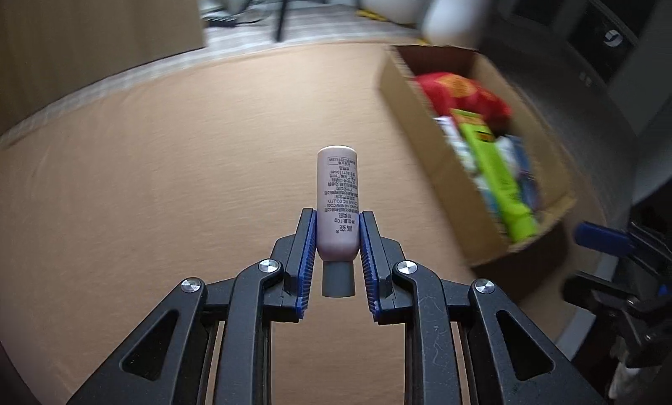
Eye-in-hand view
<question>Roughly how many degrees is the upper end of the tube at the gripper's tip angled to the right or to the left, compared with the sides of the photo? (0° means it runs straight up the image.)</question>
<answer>1 deg right</answer>
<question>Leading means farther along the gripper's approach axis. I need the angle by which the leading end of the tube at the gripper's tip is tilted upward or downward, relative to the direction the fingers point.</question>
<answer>51 deg up</answer>
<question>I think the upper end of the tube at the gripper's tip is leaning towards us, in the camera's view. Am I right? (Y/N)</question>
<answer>N</answer>
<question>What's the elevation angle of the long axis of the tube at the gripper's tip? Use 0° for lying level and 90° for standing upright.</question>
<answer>11 deg</answer>
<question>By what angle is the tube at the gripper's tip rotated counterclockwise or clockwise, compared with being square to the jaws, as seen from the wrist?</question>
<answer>1 deg CW</answer>
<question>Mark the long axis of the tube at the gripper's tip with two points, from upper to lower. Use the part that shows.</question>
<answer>x=339, y=146 and x=337, y=297</answer>
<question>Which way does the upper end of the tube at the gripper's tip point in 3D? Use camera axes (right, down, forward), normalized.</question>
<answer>(0.01, -0.98, 0.21)</answer>
